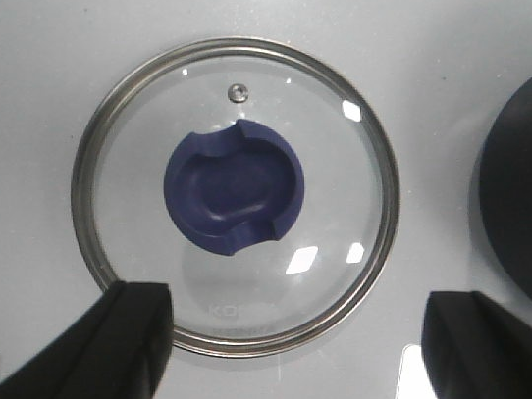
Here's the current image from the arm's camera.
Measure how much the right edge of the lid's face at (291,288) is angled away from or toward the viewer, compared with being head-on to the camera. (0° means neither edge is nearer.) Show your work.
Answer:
Normal (right, down, forward): x=0.01, y=-0.07, z=-1.00
Result: 4° away
